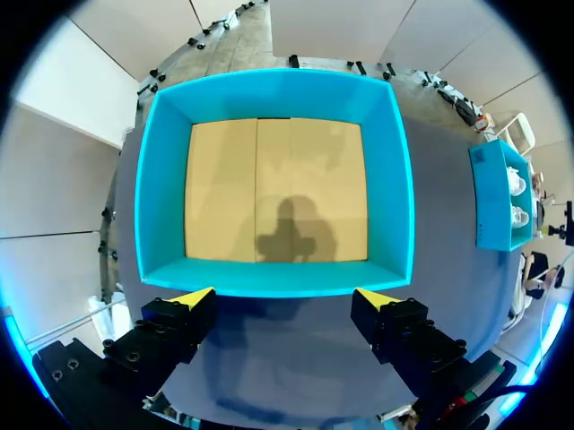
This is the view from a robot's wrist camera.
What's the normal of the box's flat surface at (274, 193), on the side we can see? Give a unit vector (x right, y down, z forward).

[0.02, -0.02, -1.00]

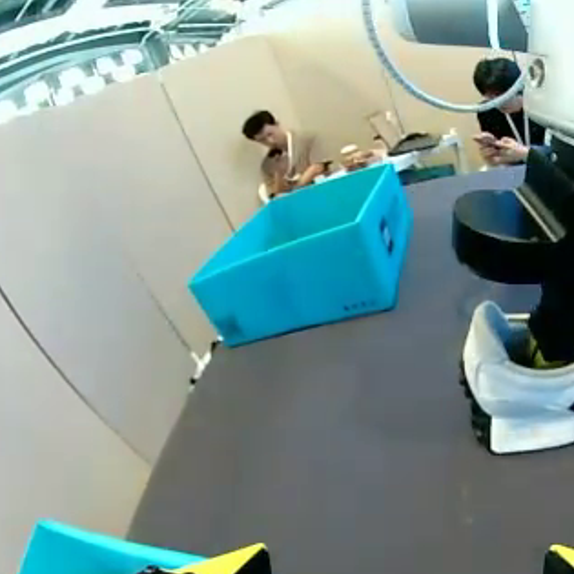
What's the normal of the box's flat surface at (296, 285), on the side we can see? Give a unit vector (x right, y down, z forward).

[-0.28, 0.54, -0.79]

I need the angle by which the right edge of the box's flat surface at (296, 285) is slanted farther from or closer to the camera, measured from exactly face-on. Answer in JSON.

{"direction": "closer", "degrees": 19}

